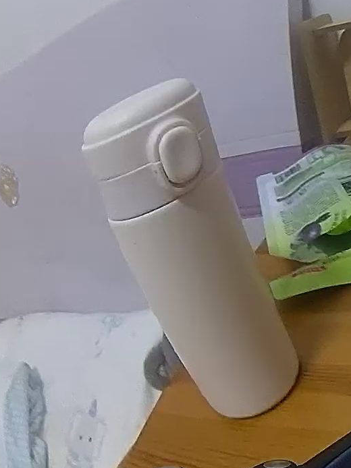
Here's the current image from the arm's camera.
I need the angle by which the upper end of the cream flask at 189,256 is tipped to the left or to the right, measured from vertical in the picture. 23° left
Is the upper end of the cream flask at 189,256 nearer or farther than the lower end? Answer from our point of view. Nearer
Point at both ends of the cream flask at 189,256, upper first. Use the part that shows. 133,94 and 267,411
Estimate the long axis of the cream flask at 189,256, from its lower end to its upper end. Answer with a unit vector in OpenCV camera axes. x=-0.39, y=-0.83, z=-0.41
